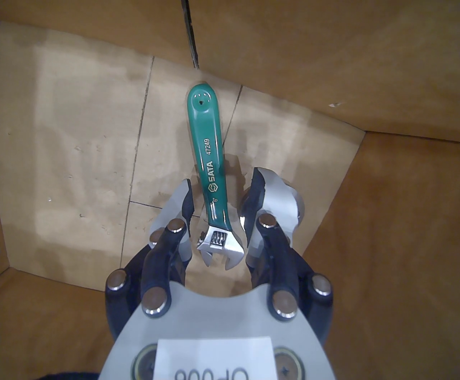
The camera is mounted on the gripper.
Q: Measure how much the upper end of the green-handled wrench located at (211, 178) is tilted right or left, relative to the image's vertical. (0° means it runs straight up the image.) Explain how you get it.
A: Ends: upper (200, 83); lower (222, 270)
Result: 7 deg left
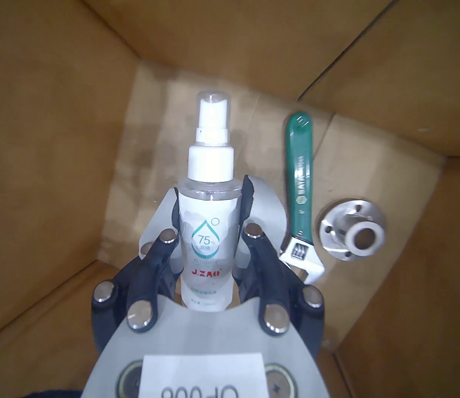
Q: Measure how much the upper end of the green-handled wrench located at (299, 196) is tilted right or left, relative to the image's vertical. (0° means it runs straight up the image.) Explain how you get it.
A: Ends: upper (296, 113); lower (300, 282)
Result: 2 deg left
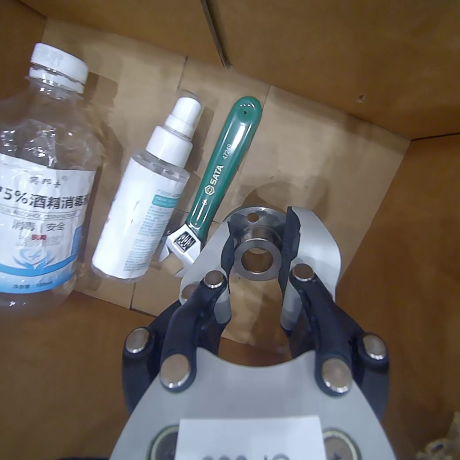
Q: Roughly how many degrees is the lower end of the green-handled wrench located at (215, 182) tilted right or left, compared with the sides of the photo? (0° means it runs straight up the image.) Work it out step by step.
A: Ends: lower (179, 264); upper (253, 96)
Result: 24 deg left
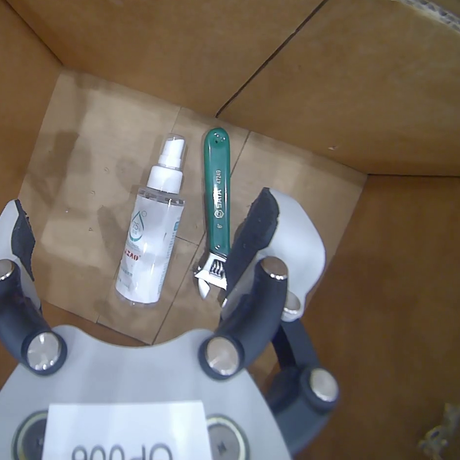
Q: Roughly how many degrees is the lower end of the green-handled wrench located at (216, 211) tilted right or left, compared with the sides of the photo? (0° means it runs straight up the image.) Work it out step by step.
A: Ends: lower (215, 299); upper (216, 127)
Result: 1 deg left
